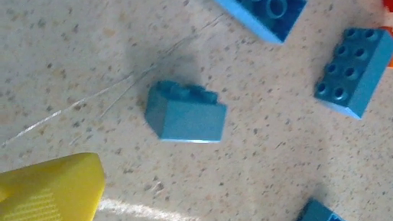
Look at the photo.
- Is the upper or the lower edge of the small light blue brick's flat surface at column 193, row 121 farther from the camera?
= Lower.
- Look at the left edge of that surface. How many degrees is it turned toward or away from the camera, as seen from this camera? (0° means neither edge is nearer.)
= 22 degrees toward.
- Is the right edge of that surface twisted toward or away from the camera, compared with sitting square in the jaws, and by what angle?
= 31 degrees away.
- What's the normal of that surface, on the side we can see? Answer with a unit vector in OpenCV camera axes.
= (0.36, 0.26, -0.90)
